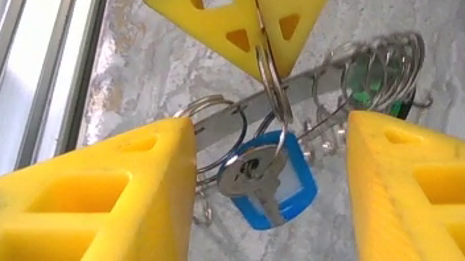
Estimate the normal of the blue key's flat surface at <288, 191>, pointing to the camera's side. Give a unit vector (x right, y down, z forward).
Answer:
(0.25, 0.63, -0.74)
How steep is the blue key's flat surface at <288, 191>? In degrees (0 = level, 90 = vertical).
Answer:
57 degrees
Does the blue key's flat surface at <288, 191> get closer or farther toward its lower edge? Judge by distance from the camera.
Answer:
farther
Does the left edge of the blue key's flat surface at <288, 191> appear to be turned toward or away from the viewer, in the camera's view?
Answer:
toward the viewer
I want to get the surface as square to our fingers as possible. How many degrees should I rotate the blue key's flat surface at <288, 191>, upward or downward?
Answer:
turn it 4 degrees downward
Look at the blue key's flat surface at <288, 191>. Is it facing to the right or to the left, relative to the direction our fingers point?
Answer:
to the right
